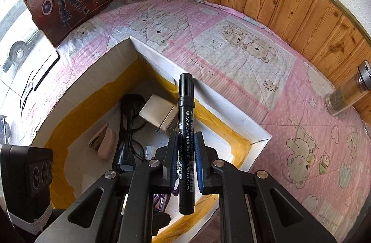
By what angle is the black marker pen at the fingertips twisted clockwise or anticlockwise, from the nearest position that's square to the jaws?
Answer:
0 deg
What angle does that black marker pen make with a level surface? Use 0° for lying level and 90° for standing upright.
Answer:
5 deg
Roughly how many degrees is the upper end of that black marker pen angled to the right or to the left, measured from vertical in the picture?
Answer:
0 deg
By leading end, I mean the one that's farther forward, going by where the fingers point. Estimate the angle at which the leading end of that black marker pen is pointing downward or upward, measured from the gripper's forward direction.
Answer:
upward by 54 deg
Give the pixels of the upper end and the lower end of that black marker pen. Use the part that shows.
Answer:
x=186, y=73 and x=186, y=214
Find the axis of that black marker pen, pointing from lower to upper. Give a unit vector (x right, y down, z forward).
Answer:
[0.00, -0.98, 0.20]
